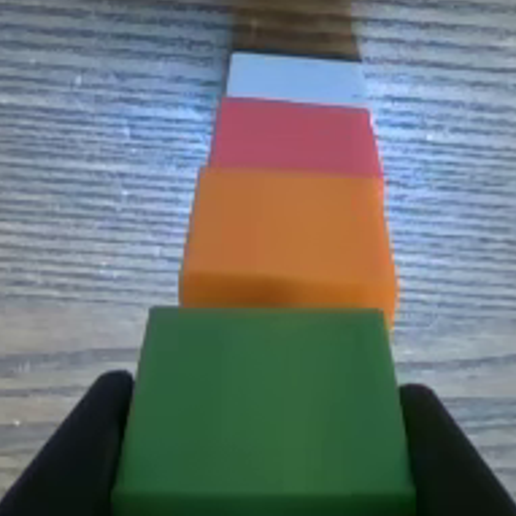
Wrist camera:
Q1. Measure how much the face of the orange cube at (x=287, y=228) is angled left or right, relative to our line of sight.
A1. 7 degrees right

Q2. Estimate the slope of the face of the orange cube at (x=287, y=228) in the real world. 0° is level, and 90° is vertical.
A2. 84 degrees

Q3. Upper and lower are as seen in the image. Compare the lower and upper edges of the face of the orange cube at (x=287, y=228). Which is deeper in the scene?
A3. upper

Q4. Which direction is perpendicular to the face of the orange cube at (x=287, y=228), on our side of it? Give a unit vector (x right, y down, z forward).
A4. (0.05, -0.78, -0.62)

